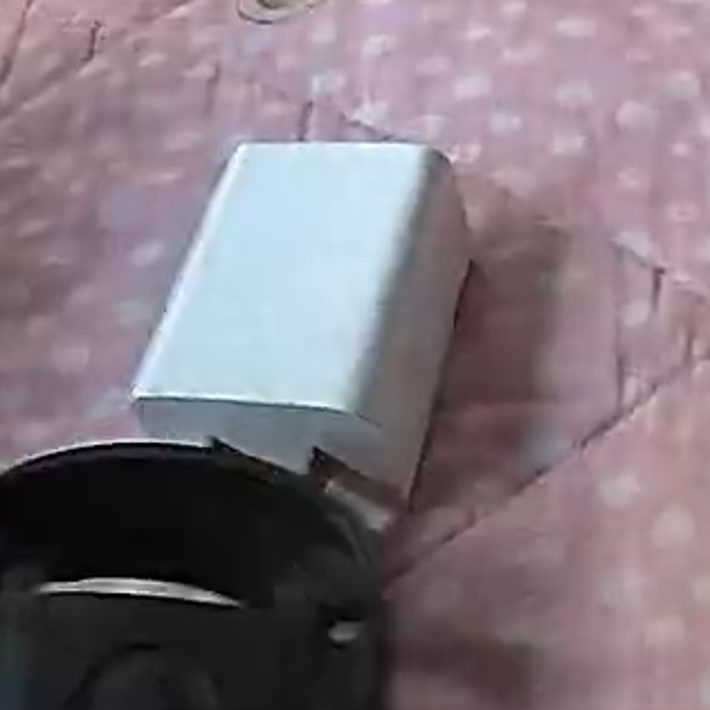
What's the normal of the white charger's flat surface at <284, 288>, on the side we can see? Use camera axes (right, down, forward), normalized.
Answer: [-0.26, -0.63, -0.73]
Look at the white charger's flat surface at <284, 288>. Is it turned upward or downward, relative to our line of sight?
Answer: upward
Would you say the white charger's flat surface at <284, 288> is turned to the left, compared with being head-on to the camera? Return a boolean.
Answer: true
